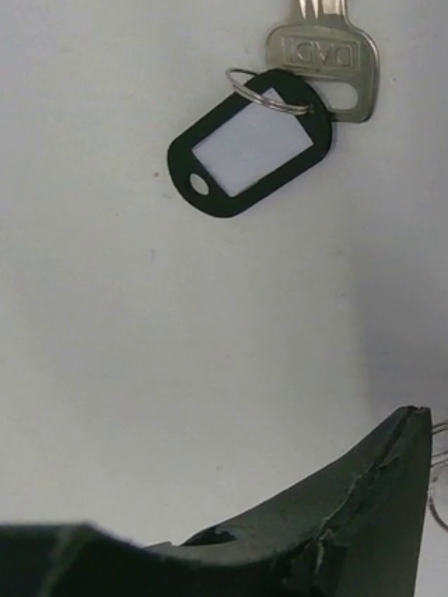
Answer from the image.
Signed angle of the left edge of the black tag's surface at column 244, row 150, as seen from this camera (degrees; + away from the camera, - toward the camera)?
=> 33
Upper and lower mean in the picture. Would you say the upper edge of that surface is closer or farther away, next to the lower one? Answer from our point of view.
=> closer
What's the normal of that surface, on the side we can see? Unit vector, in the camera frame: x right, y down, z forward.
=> [-0.52, 0.54, -0.67]
